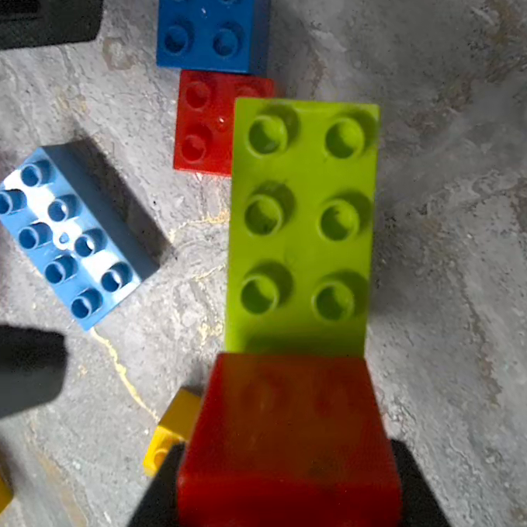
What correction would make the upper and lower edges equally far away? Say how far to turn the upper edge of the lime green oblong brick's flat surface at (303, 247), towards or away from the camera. Turn it 7° away from the camera.
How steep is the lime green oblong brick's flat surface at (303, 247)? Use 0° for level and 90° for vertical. 6°.
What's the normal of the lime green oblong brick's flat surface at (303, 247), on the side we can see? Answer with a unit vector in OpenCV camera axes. [-0.10, 0.15, -0.98]
